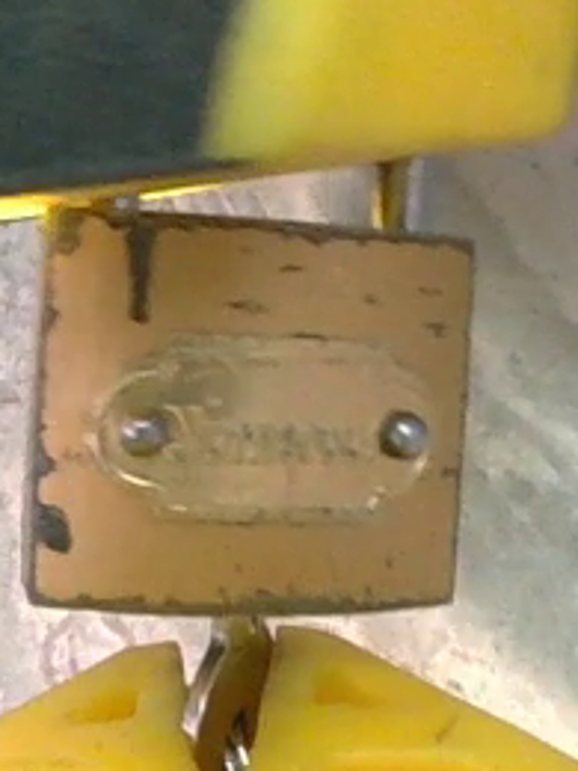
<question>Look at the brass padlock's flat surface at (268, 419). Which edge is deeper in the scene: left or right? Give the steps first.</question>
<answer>Normal (right, down, forward): (0.32, 0.07, -0.95)
Result: Right.</answer>
